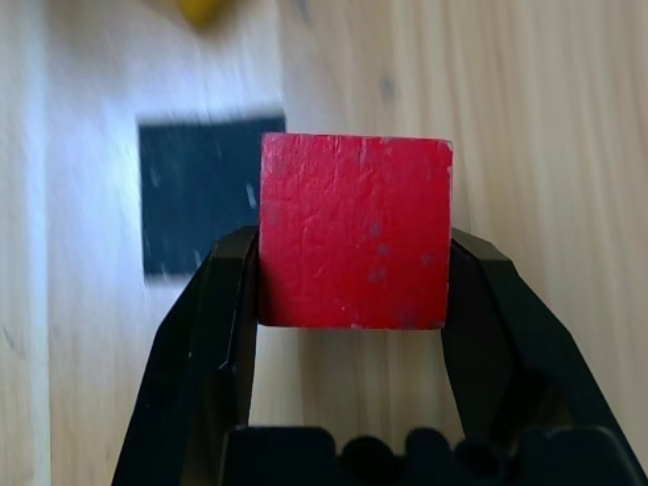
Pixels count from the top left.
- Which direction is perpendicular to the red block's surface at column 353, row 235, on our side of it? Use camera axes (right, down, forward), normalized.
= (0.05, 0.03, -1.00)
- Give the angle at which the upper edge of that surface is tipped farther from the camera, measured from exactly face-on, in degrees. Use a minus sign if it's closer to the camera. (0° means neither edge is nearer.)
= -1
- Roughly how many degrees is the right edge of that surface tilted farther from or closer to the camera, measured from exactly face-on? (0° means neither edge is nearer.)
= farther by 6 degrees
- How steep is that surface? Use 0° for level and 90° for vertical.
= 8 degrees
